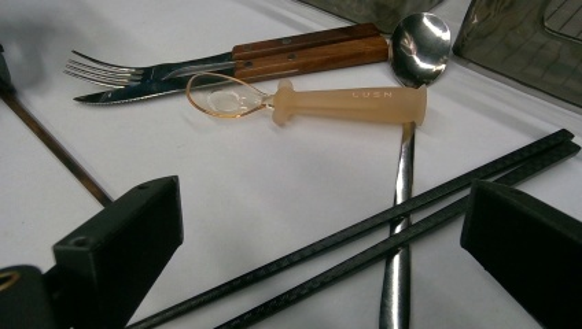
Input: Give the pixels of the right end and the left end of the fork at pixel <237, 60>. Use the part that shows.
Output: <386, 39> and <69, 84>
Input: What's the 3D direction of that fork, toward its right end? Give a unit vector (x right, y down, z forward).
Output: [0.99, -0.10, -0.11]
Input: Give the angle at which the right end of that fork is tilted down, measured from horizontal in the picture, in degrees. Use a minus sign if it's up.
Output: -8
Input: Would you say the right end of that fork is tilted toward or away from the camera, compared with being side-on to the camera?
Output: toward
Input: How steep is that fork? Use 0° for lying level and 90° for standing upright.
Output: 3°
